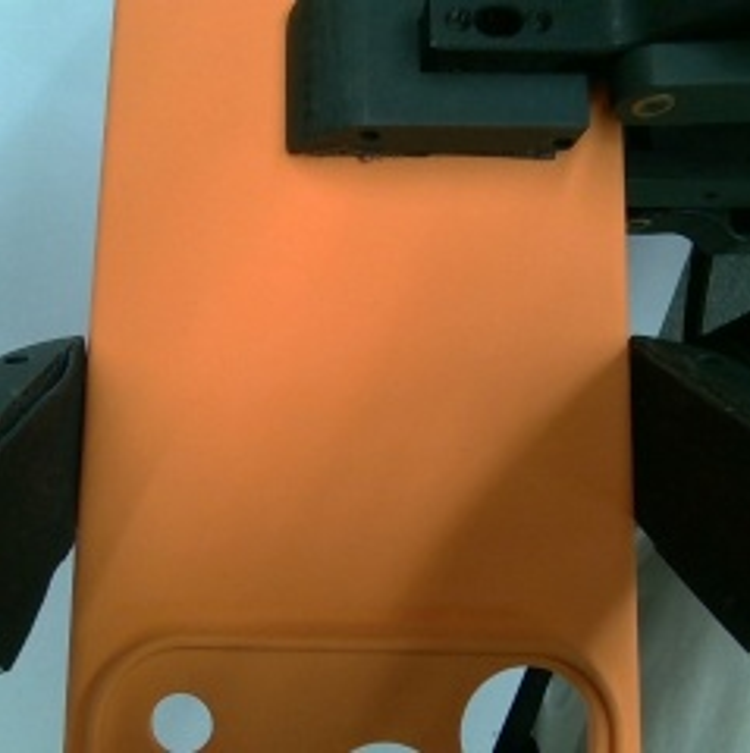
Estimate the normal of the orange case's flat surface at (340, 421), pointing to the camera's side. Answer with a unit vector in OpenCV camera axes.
x=0.10, y=-0.18, z=-0.98
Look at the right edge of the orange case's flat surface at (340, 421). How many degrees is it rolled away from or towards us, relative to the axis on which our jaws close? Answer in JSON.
{"direction": "none", "degrees": 0}
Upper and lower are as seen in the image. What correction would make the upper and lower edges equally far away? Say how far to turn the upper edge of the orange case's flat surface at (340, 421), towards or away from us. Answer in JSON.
{"turn": "towards", "degrees": 6}
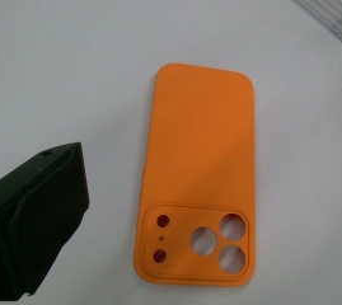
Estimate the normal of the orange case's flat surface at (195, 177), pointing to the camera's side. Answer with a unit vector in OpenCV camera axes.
x=0.06, y=-0.33, z=-0.94
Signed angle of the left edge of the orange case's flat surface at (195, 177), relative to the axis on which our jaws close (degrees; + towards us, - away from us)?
10
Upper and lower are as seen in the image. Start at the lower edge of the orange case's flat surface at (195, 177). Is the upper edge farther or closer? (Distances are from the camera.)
farther
